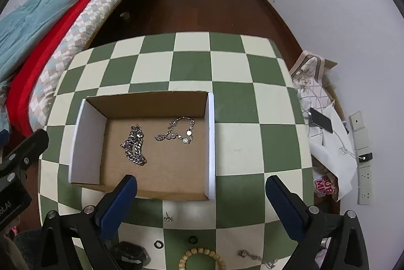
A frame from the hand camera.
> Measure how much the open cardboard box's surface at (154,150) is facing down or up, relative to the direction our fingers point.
up by 32 degrees
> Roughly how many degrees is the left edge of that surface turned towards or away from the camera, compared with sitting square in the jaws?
towards the camera by 2 degrees
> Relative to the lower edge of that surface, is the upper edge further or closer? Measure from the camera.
further
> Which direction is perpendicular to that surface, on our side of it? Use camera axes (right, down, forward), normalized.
[0.04, -0.27, -0.96]
